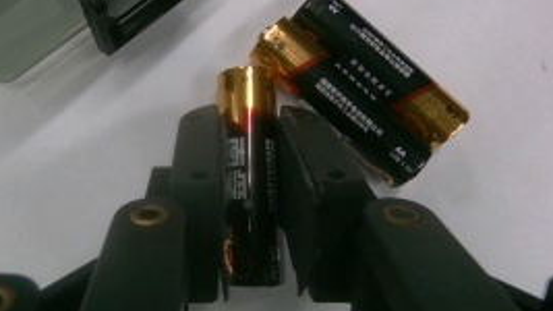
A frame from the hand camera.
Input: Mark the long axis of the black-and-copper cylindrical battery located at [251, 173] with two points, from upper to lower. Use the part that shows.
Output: [244, 66] and [258, 285]
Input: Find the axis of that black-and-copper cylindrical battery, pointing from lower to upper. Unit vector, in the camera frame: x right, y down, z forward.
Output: [-0.07, -0.99, 0.11]
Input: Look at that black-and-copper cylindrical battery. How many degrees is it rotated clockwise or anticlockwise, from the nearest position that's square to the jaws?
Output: Anticlockwise by 3 deg
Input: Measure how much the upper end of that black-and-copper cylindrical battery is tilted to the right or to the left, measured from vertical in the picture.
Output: Left by 4 deg
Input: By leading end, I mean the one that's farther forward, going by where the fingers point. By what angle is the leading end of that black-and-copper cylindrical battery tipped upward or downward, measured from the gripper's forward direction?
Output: Up by 61 deg
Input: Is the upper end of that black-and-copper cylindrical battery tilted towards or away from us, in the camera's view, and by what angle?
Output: Away by 4 deg
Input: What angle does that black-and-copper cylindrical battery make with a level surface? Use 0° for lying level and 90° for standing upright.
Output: 2 deg
